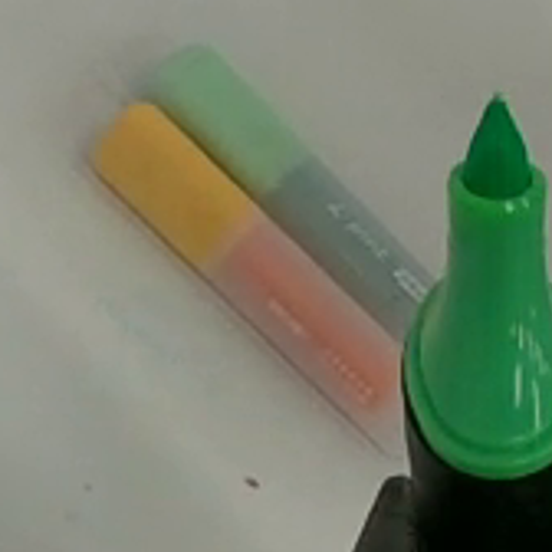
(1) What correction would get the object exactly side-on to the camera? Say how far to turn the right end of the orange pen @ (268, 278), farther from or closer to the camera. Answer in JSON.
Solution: {"turn": "farther", "degrees": 7}
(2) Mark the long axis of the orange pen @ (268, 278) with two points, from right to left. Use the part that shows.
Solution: (417, 426) and (111, 123)
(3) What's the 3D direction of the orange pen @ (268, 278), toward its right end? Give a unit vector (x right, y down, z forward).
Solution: x=0.70, y=0.70, z=-0.11
